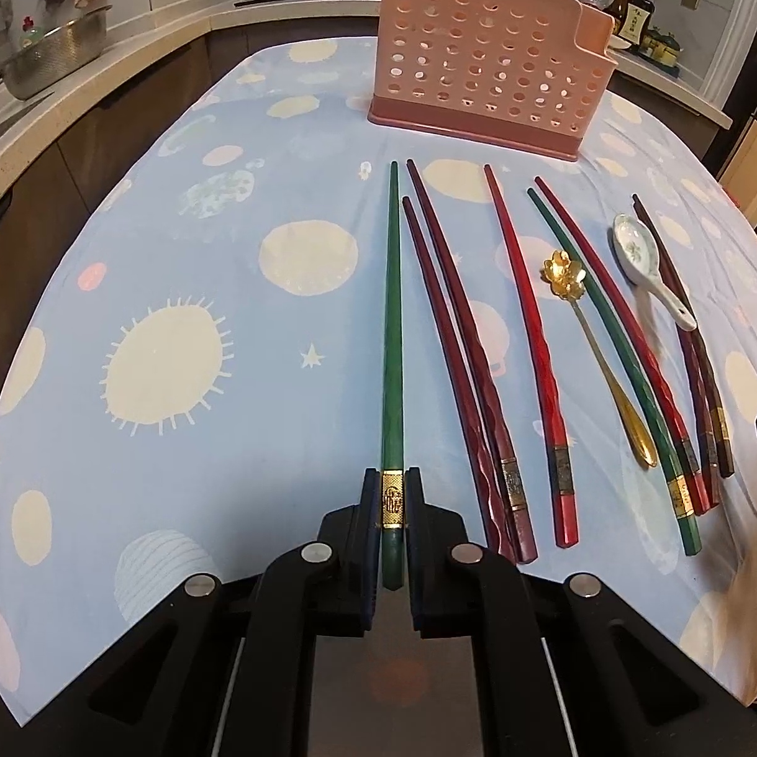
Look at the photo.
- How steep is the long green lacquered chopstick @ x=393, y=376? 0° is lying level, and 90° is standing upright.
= 2°
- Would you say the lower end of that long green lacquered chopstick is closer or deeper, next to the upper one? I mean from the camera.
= Closer
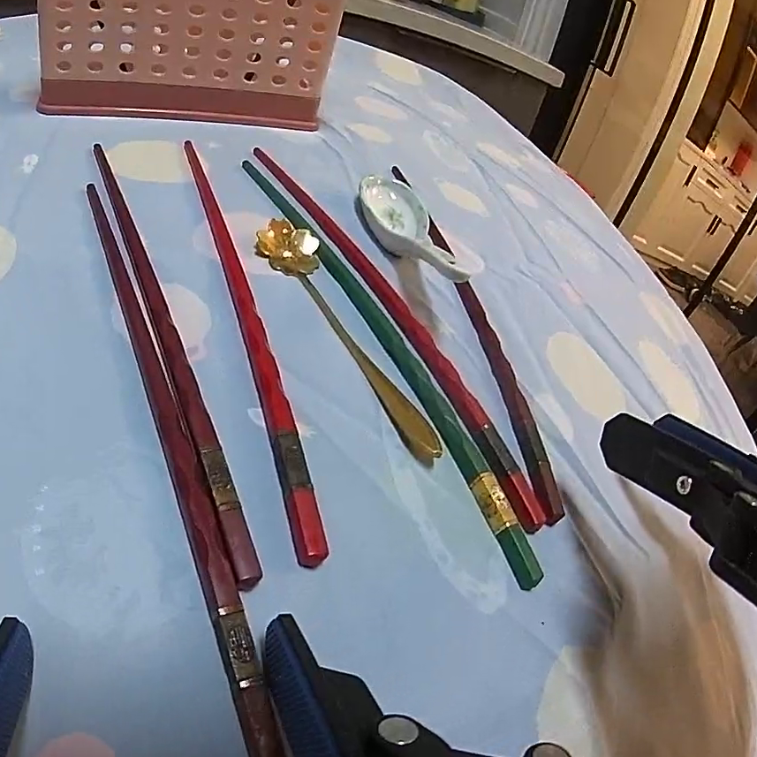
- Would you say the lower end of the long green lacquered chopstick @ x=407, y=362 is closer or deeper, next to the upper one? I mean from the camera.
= Closer
